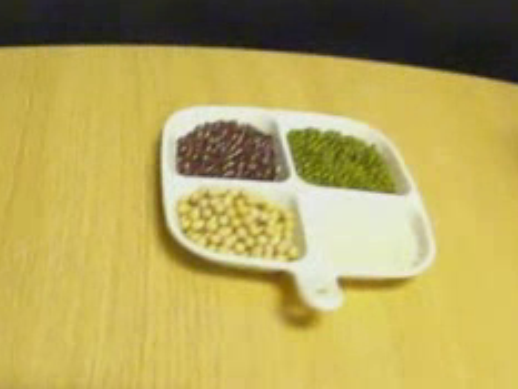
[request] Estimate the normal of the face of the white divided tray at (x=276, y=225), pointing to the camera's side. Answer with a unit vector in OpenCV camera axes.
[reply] [0.10, -0.78, -0.62]
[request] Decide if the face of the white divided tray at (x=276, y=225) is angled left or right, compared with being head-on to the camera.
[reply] Right.
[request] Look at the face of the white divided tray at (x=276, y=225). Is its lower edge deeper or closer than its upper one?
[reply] Closer.
